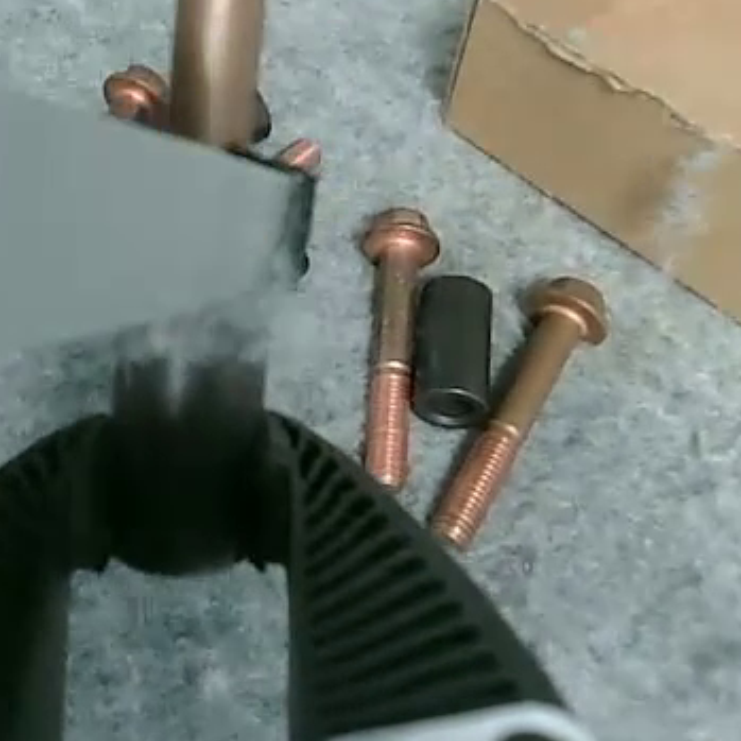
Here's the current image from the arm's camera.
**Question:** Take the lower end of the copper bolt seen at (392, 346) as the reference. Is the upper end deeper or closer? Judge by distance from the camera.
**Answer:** deeper

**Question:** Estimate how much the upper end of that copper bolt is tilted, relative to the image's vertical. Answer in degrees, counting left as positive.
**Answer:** -4

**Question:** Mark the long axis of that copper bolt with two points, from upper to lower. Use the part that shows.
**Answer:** (402, 208) and (383, 488)

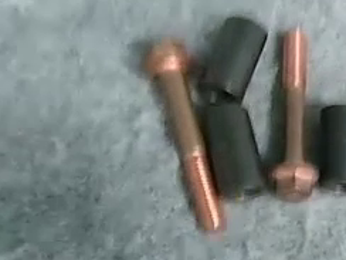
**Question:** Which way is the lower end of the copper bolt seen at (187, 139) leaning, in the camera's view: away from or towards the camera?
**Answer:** towards

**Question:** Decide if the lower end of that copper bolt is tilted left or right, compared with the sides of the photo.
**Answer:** right

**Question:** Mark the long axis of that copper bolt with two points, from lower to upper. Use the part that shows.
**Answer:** (212, 232) and (161, 40)

